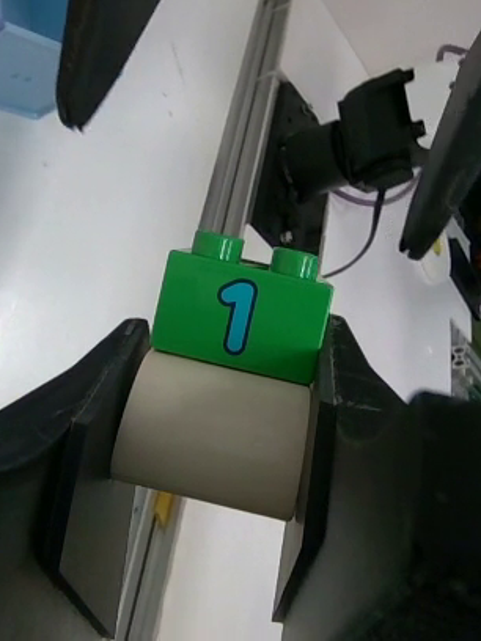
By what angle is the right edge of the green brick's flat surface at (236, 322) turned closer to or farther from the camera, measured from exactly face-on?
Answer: closer to the camera by 4°
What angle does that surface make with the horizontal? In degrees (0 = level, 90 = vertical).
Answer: 59°
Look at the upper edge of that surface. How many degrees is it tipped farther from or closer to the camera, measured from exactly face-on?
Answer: closer to the camera by 7°
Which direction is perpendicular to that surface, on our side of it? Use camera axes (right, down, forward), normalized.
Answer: [-0.05, 0.12, -0.99]
